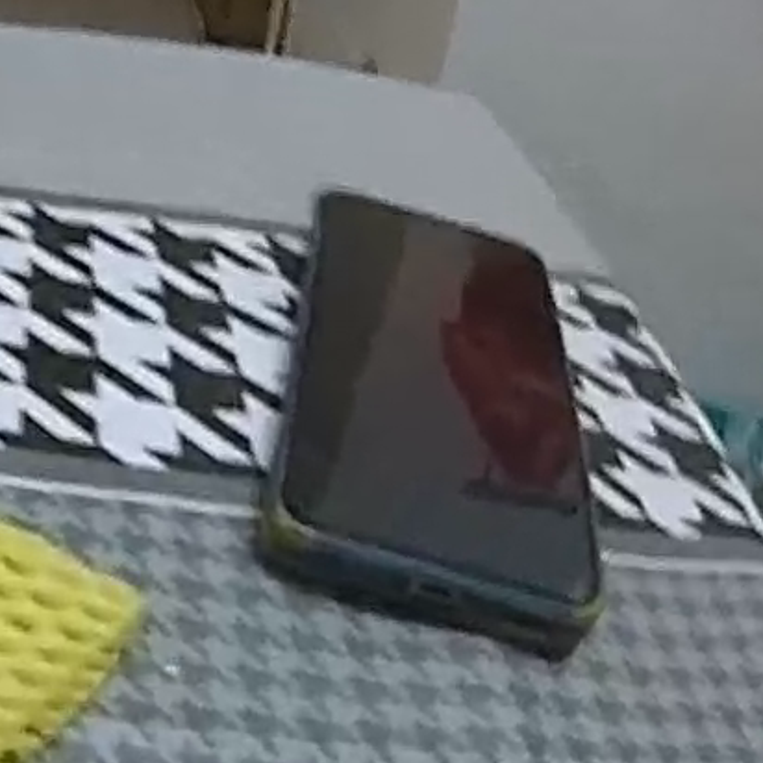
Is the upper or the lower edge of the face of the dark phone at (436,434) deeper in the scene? The upper edge.
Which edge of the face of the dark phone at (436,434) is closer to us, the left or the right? The left edge.
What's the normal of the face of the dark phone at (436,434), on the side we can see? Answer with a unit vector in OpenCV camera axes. [0.29, -0.80, -0.53]
